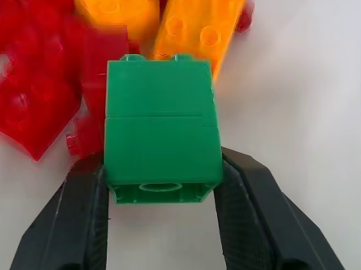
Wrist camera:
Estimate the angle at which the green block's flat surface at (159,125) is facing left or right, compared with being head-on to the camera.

0°

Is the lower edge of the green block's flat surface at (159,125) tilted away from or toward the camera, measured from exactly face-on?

Toward

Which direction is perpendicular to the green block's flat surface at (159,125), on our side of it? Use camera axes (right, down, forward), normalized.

x=0.06, y=-0.37, z=-0.93

